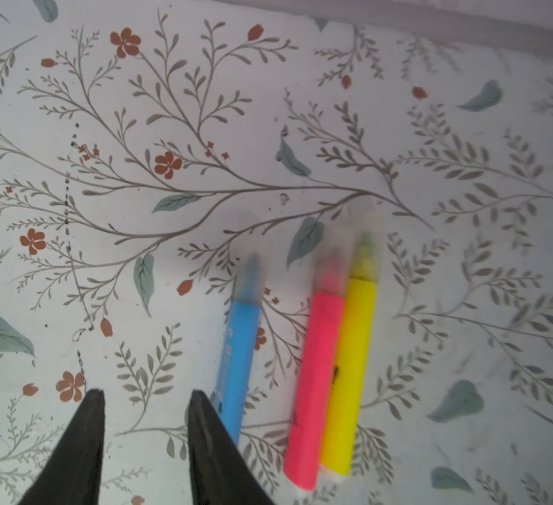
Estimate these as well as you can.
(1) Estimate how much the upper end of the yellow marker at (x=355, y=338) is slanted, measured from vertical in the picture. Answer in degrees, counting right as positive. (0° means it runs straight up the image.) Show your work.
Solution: Ends: upper (x=374, y=211); lower (x=333, y=478)
Result: 9
